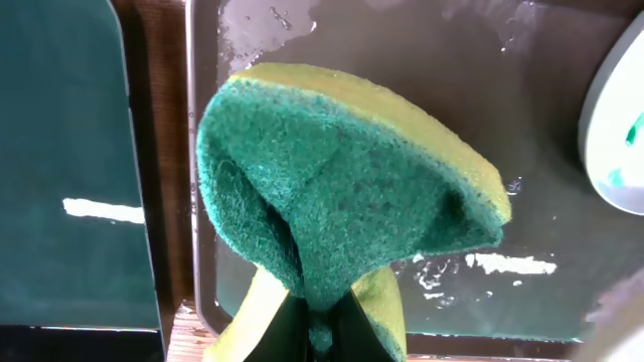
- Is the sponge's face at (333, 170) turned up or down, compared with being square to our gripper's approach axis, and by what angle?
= Down by 2 deg.
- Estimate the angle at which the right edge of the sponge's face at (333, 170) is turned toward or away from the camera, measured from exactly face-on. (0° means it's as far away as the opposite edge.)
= Toward by 5 deg.
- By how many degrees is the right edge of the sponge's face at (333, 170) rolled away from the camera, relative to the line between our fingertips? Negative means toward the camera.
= -6
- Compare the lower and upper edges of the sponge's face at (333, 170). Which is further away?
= Lower.
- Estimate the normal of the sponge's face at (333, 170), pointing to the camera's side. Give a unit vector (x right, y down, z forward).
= [-0.10, 0.46, -0.88]
